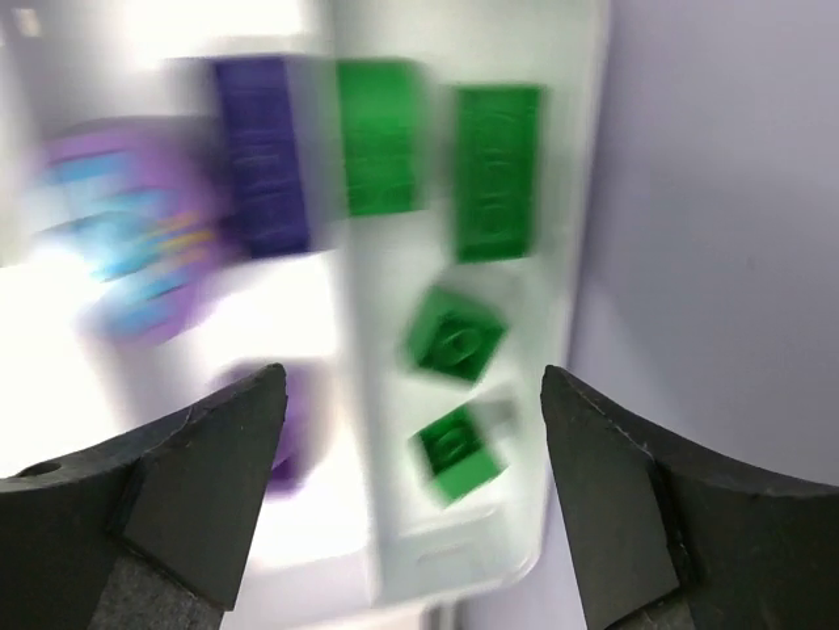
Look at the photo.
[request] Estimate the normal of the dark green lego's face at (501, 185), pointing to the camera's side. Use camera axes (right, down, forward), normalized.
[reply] (0.19, 0.44, -0.88)
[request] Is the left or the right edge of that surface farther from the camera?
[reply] right
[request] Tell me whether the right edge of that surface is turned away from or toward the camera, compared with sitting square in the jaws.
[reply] away
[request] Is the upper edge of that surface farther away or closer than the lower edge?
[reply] closer
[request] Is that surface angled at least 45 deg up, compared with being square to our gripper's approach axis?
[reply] no
